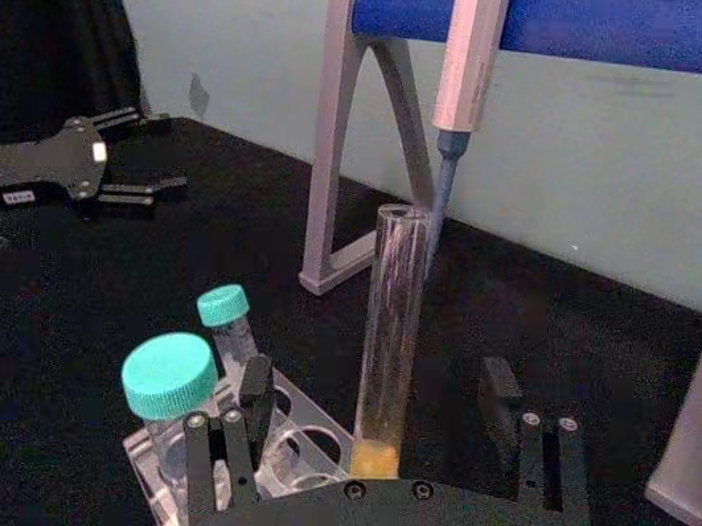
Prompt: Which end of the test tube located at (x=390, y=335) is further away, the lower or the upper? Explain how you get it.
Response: Ends: lower (x=372, y=479); upper (x=406, y=205)
Axis, upper to lower (right, down, forward): (-0.08, 0.91, 0.41)
Result: the lower end

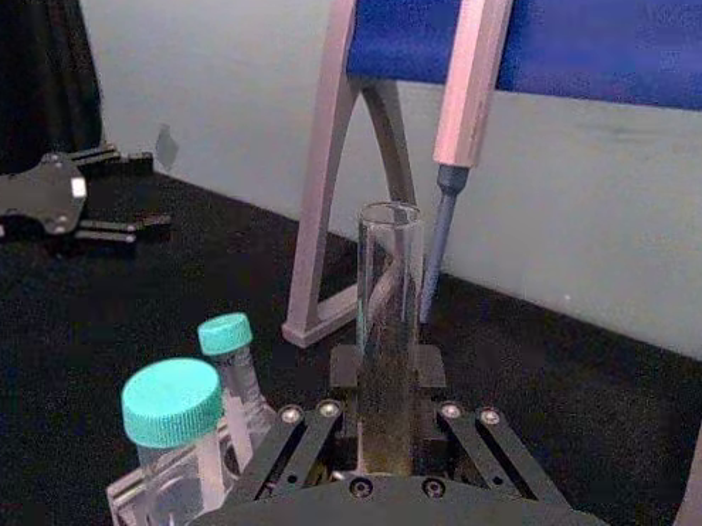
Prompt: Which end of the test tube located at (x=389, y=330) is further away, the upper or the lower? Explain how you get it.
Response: Ends: lower (x=383, y=474); upper (x=394, y=201)
Axis, upper to lower (right, down, forward): (-0.02, 0.95, 0.31)
Result: the lower end

